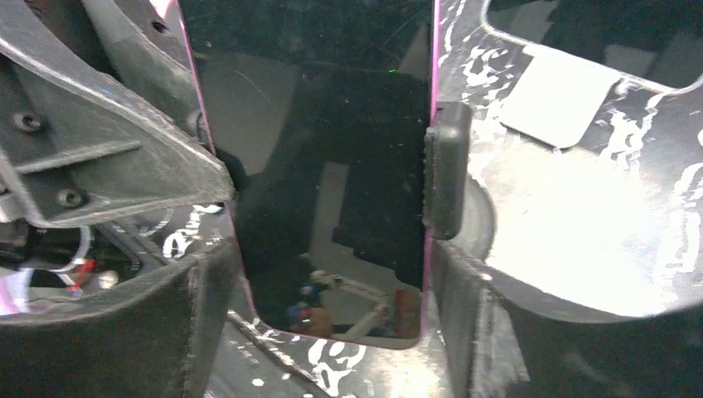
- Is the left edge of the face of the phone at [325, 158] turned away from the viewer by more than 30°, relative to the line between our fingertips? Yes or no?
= No
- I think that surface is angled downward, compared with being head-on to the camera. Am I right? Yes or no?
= Yes
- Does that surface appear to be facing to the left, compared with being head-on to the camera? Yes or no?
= Yes
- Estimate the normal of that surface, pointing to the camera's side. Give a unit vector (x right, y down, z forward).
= (-0.24, 0.43, -0.87)
